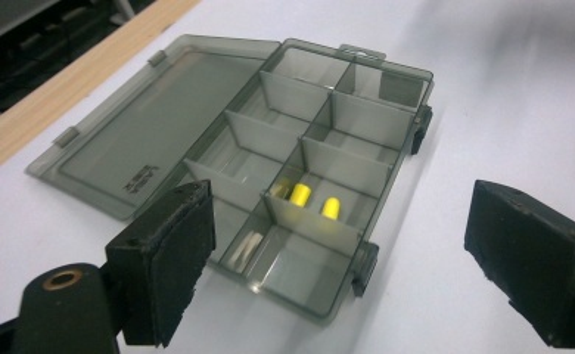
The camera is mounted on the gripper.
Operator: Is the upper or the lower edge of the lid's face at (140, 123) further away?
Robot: Upper
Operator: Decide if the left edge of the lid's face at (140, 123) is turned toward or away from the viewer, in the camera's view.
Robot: Away
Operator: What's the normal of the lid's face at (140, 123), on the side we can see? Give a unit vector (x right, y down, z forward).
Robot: x=-0.11, y=-0.55, z=-0.83
